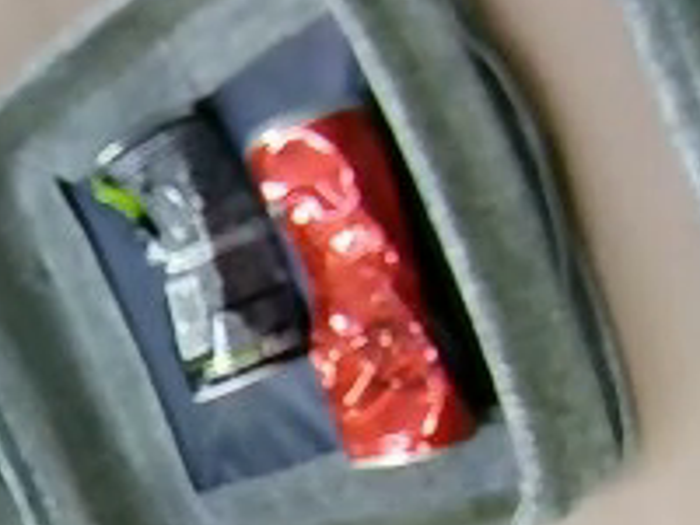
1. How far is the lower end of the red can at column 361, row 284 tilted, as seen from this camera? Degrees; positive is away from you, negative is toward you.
5
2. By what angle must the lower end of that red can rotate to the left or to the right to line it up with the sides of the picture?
turn it left by 17 deg
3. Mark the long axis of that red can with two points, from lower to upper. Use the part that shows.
column 409, row 460 and column 304, row 112
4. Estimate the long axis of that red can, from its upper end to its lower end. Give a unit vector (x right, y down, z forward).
x=0.29, y=0.95, z=0.07
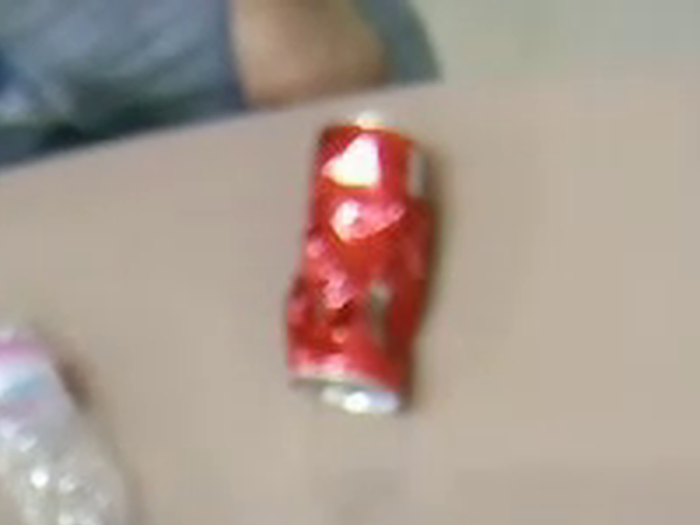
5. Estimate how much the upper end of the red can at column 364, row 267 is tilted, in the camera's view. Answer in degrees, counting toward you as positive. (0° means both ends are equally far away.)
-15
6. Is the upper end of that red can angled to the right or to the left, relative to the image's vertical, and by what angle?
right by 8 deg
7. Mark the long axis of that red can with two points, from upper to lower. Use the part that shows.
column 382, row 127 and column 340, row 408
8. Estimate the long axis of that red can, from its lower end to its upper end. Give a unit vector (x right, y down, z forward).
x=0.19, y=-0.95, z=0.26
